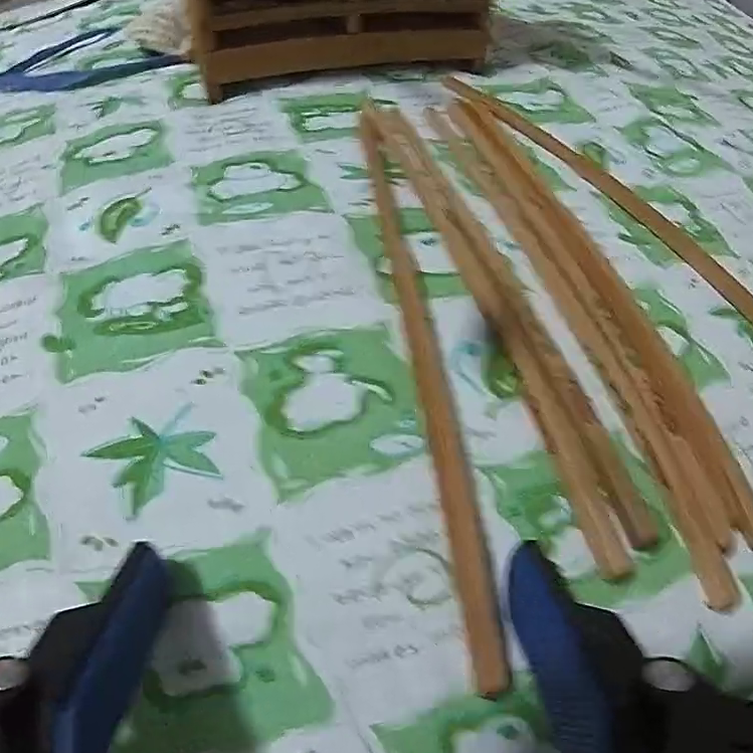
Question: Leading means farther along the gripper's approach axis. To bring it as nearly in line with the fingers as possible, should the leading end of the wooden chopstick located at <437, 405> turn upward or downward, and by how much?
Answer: turn it 38 degrees down

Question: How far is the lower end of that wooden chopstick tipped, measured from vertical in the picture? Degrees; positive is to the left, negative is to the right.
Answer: -13

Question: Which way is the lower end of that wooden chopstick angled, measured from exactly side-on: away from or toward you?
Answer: toward

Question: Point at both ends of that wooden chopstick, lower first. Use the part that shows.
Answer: <497, 695> and <362, 117>

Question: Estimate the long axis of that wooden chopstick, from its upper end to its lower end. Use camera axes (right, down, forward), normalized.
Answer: [0.14, 0.78, -0.61]

